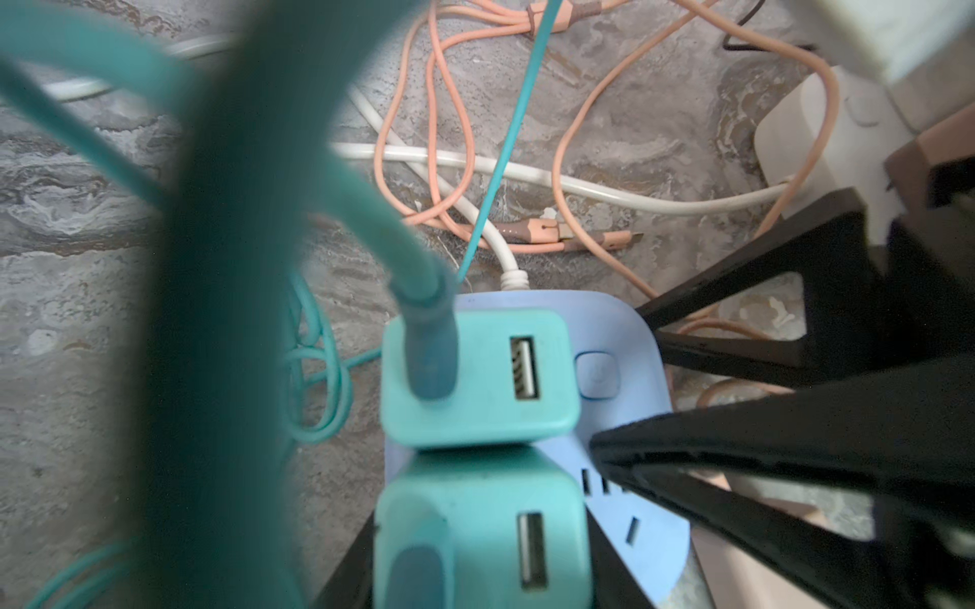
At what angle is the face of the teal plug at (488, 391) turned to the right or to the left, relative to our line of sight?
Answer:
5 deg right
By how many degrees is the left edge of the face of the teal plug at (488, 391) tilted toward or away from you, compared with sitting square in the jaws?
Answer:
3 deg toward
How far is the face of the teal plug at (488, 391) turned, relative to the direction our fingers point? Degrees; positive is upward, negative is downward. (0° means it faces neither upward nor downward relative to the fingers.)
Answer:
45
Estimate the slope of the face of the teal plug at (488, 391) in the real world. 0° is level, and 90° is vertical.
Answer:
3 deg
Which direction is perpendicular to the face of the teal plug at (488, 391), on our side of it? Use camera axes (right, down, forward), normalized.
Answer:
x=0.08, y=-0.32, z=-0.94
